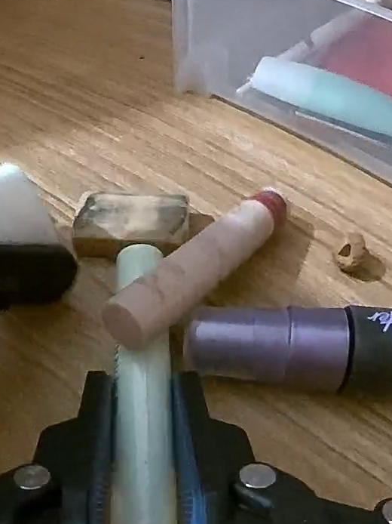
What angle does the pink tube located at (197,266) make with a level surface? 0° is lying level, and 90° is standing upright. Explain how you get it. Ends: left (113,336); right (280,195)
Axis, right to left (right, down, forward): x=-0.58, y=0.48, z=-0.66
Up: x=0.06, y=-0.62, z=-0.78
Result: 10 deg
